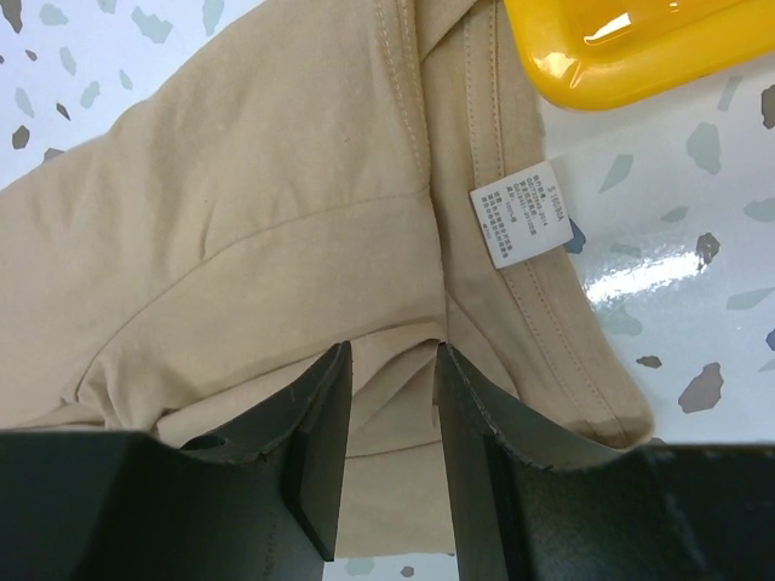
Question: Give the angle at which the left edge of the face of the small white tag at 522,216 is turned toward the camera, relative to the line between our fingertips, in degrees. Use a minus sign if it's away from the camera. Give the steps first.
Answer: Normal (right, down, forward): x=-0.27, y=0.27, z=-0.92
Line between the fingertips: x=1.00, y=0.00, z=-0.02
Result: -14

